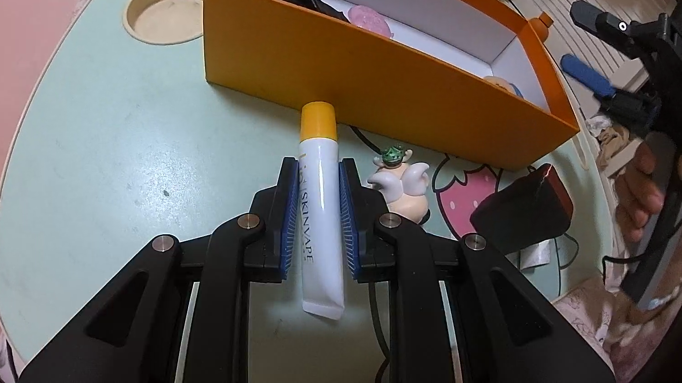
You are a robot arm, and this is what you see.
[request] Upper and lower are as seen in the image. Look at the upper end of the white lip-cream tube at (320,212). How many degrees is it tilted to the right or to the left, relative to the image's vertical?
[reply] To the left by 2°
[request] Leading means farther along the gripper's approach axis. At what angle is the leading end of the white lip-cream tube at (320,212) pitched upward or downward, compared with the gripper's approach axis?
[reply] Upward by 46°
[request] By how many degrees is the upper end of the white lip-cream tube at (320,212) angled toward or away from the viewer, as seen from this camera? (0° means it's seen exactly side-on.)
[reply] Away from the viewer by 5°
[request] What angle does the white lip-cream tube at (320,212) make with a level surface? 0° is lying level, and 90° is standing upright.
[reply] 7°
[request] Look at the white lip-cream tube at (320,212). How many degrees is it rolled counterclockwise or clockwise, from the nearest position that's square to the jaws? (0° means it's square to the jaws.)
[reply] Counterclockwise by 2°
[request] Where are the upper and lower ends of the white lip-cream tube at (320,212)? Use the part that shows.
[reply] (316,102) and (323,320)
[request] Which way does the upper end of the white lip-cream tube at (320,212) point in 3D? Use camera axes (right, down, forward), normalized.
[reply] (-0.06, -0.99, 0.15)
